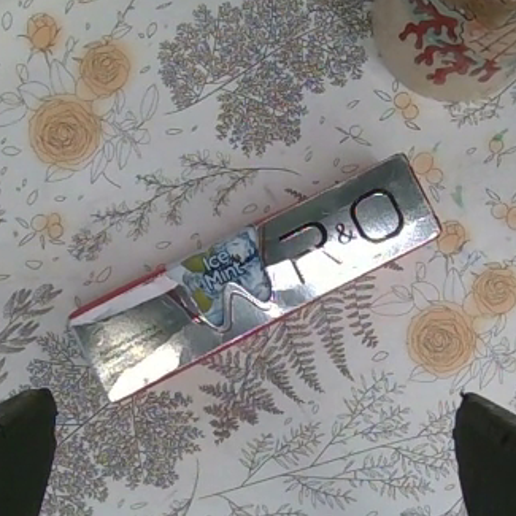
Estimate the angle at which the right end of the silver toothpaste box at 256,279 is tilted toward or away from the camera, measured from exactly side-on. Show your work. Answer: Ends: right 424,193; left 89,364
Axis, left to right (right, down, forward): [0.89, -0.45, 0.07]
Result: 3 degrees away
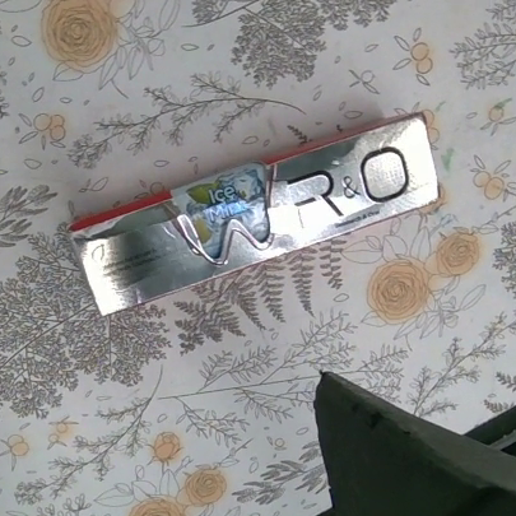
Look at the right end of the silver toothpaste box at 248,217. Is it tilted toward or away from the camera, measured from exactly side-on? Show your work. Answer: Ends: right 433,151; left 84,275
Axis, left to right (right, down, forward): [0.93, -0.33, 0.17]
Result: Away
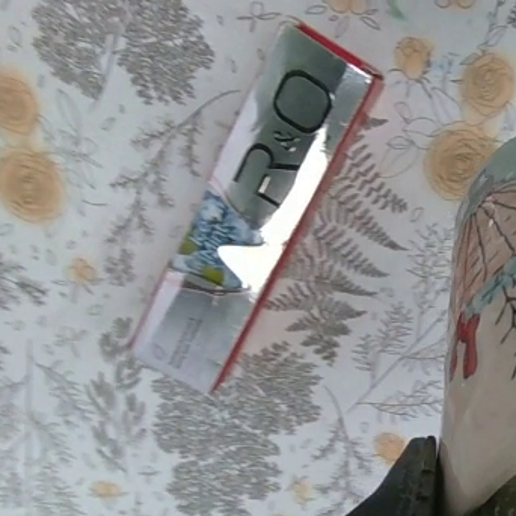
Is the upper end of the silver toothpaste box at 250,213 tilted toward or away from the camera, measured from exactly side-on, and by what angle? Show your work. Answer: Ends: upper 335,44; lower 170,378
Axis, lower to upper (right, down, forward): [0.43, -0.84, -0.33]
Result: 17 degrees toward
